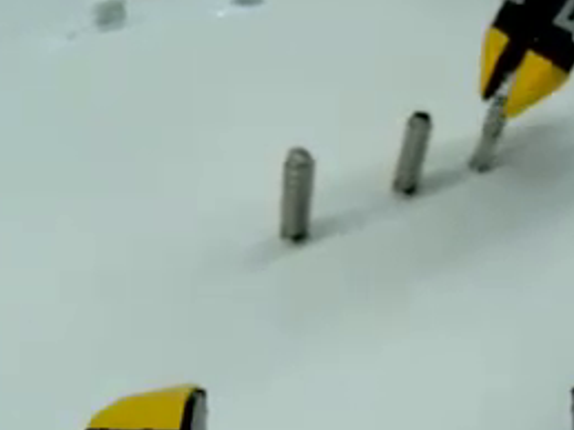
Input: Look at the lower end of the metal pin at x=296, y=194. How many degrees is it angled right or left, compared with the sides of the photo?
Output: 5° left
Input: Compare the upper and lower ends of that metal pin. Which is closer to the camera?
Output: upper
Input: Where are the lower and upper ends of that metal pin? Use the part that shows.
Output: x=293, y=240 and x=301, y=147
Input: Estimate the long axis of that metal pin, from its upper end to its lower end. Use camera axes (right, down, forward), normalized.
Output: x=-0.05, y=0.72, z=0.69
